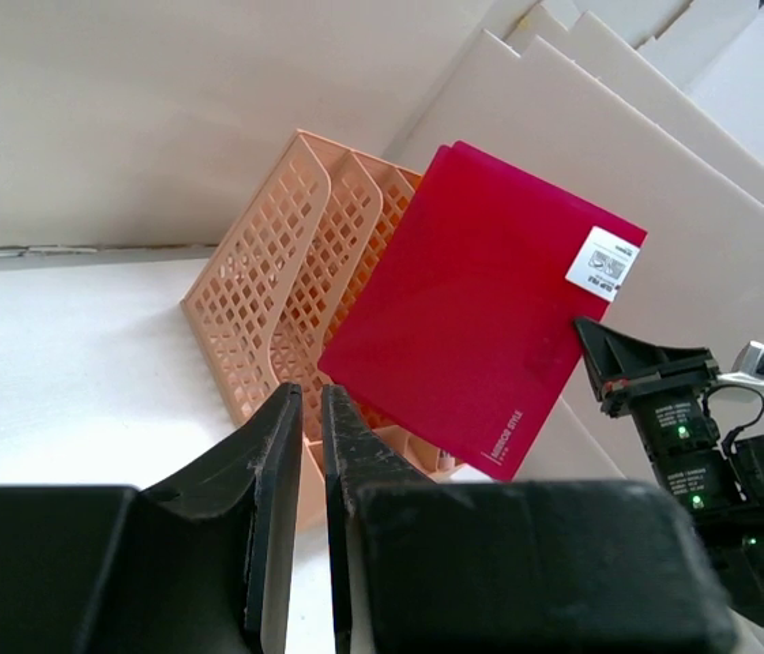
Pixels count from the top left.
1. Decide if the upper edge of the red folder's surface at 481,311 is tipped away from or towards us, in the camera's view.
Away.
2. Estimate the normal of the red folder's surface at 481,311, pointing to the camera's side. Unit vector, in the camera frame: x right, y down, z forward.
[-0.15, -0.12, -0.98]
